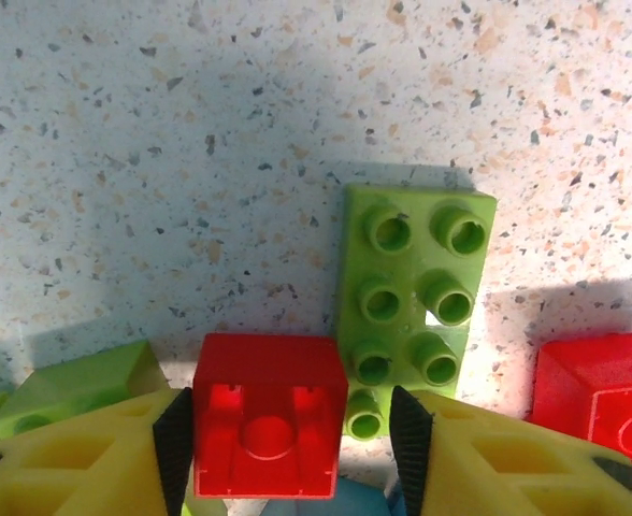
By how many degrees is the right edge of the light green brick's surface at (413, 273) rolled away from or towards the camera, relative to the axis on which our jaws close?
1° away

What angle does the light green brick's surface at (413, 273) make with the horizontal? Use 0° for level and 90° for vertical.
3°

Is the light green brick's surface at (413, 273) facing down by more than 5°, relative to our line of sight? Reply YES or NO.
YES

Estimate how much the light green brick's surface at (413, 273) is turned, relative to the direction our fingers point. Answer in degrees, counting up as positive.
8

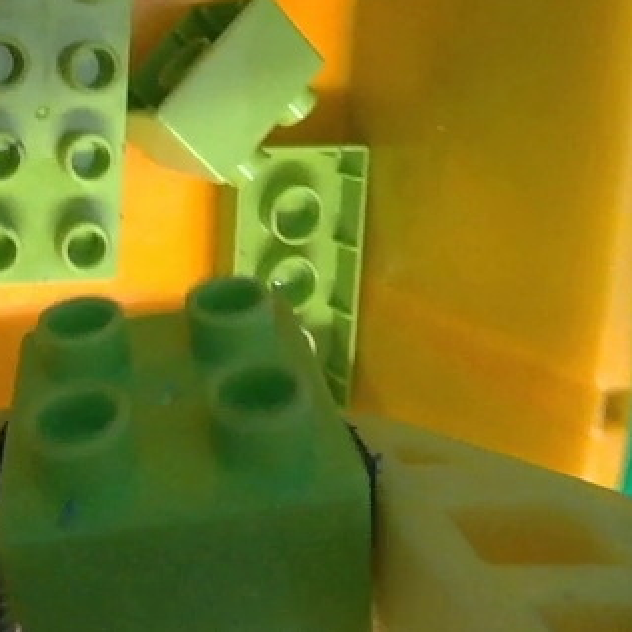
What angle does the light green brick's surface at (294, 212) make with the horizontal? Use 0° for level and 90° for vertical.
1°

